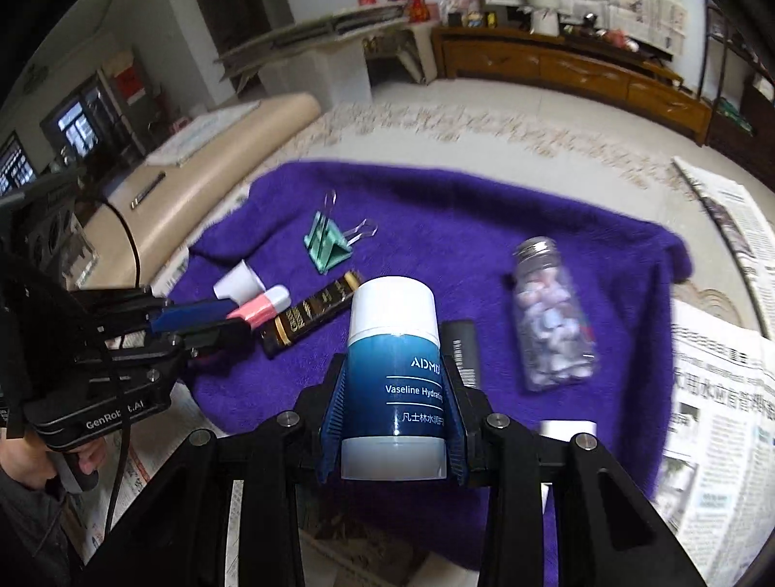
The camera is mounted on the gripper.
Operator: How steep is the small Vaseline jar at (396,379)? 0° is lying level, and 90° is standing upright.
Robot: 6°
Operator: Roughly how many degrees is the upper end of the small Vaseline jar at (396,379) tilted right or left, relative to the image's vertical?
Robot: right by 1°
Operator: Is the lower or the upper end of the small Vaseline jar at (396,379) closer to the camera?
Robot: lower
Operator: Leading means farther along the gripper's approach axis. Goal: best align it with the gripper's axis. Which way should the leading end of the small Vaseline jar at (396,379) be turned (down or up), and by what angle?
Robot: turn it down by 45°
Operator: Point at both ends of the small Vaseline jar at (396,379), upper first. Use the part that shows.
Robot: (399,276) and (394,481)
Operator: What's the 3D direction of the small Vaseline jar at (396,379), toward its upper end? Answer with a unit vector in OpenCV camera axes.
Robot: [0.04, -0.87, 0.49]
